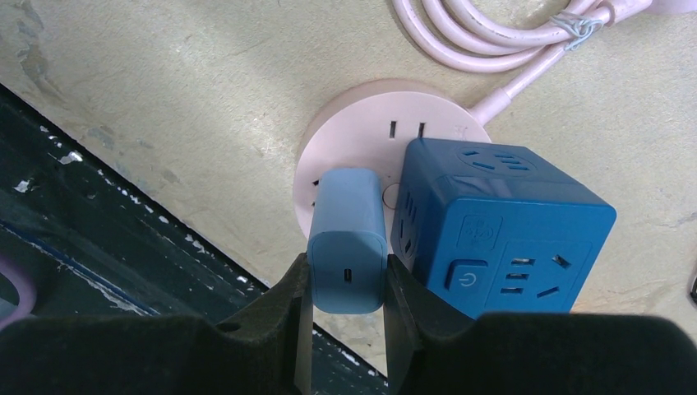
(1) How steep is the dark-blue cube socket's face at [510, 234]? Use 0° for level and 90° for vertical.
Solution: 0°
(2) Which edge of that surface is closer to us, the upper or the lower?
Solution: the upper edge
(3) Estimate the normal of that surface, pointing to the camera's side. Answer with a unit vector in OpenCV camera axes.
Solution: [0.05, 0.44, -0.90]
